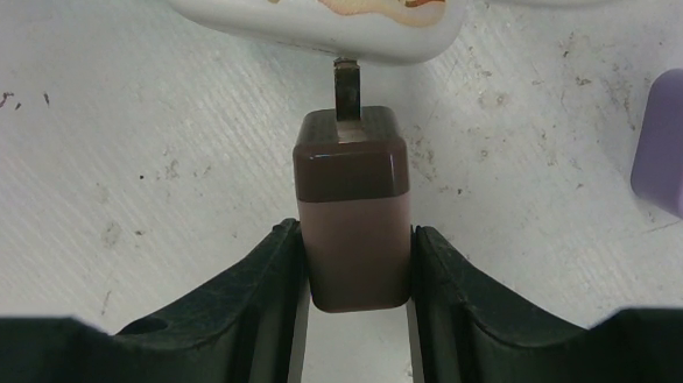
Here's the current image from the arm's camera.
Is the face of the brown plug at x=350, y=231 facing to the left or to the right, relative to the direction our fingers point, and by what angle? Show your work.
Normal (right, down, forward): x=0.00, y=0.37, z=-0.93
Fingers: x=0.03, y=-0.79, z=0.61
Result: to the right by 3 degrees

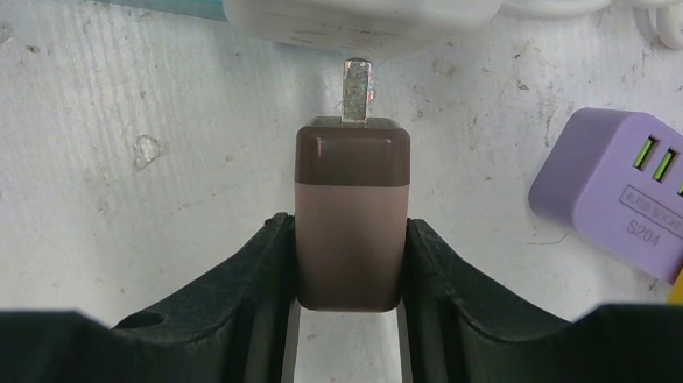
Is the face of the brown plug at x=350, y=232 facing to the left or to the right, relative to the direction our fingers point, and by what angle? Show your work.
Normal (right, down, forward): x=0.01, y=0.27, z=-0.96
Fingers: x=0.02, y=-0.79, z=0.61
Result: to the right by 3 degrees

